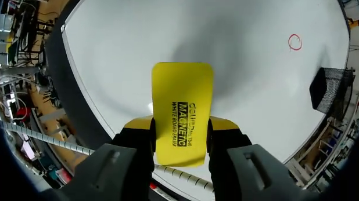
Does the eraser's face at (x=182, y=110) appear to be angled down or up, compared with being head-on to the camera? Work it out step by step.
Normal (right, down, forward): (0.00, 0.28, -0.96)
Result: down
